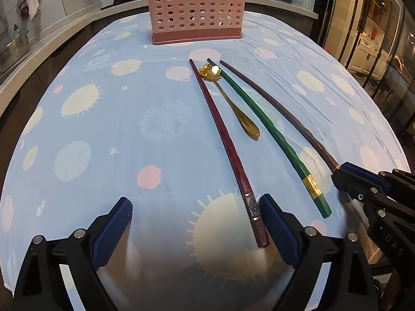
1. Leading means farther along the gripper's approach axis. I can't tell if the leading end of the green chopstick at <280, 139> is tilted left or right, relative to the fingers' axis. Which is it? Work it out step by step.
Ends: upper <219, 70>; lower <328, 217>
Axis, lower to upper (right, down, forward): x=-0.39, y=-0.79, z=0.47
Fingers: x=-0.09, y=-0.30, z=0.95
Result: left
